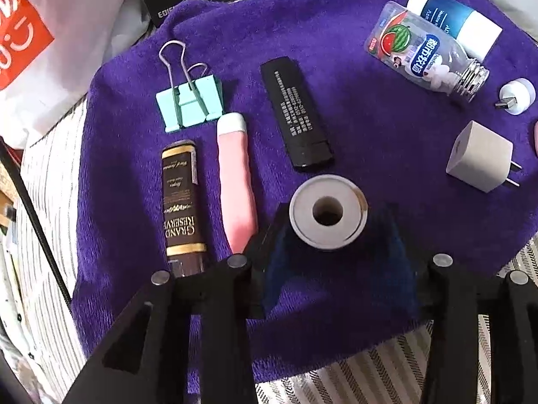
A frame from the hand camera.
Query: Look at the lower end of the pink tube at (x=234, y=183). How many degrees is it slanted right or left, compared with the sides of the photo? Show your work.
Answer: Ends: lower (x=244, y=252); upper (x=230, y=113)
Result: 6° right
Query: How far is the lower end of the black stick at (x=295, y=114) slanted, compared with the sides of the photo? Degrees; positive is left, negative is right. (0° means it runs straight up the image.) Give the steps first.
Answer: Ends: lower (x=316, y=169); upper (x=275, y=58)
Result: -20
